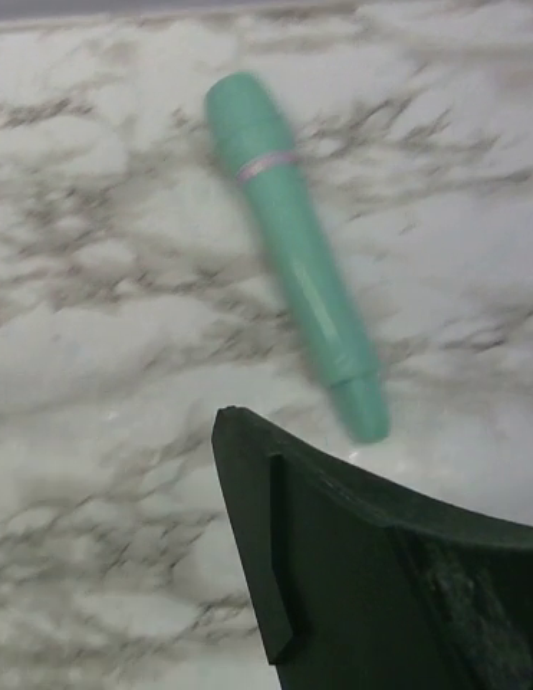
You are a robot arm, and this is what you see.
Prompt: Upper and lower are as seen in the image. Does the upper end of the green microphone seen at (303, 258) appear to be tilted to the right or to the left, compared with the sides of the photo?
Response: Left.

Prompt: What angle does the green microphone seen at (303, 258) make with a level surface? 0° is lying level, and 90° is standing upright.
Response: 4 degrees.

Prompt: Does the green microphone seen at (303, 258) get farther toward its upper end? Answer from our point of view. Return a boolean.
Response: True

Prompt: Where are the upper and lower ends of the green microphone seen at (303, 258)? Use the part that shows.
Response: (230, 75) and (373, 441)

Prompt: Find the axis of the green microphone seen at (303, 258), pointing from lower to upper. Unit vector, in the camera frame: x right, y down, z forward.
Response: [-0.32, -0.94, 0.13]

